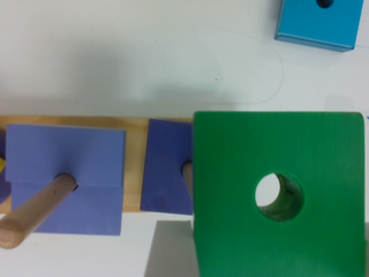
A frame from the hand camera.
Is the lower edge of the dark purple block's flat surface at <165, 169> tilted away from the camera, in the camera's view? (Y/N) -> Y
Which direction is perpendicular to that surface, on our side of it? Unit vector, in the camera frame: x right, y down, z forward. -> x=0.03, y=0.09, z=-1.00
